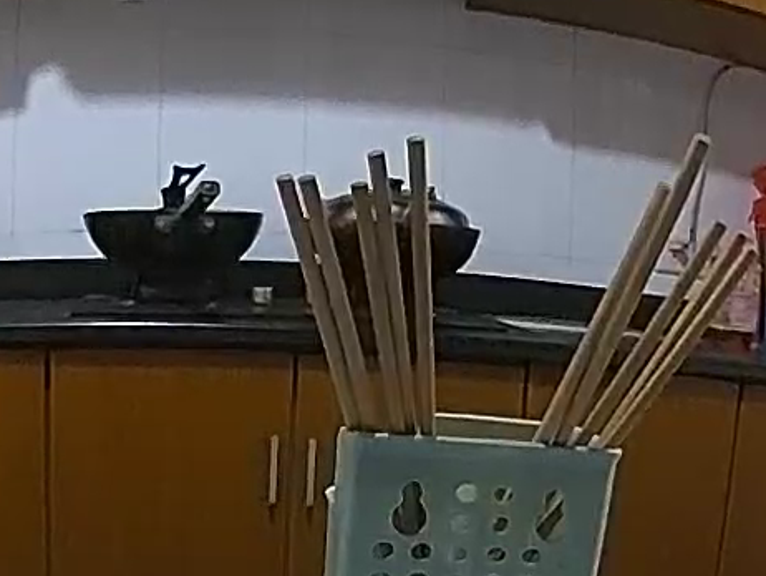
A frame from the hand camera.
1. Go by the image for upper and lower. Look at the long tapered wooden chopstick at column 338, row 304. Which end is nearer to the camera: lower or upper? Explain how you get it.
Ends: lower column 371, row 431; upper column 302, row 177
Axis, upper to lower (right, down, forward): x=0.21, y=0.90, z=0.39
Result: The upper end
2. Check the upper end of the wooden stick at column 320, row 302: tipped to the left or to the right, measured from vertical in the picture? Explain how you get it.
Ends: upper column 282, row 176; lower column 357, row 429
Result: To the left
